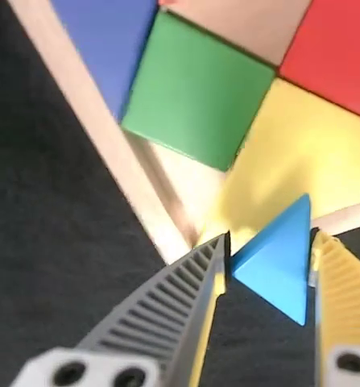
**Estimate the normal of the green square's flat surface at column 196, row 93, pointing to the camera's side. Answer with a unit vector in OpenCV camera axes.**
x=-0.13, y=0.45, z=-0.89

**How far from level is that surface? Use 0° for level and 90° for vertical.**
3°

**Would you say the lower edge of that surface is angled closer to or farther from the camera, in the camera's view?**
Farther

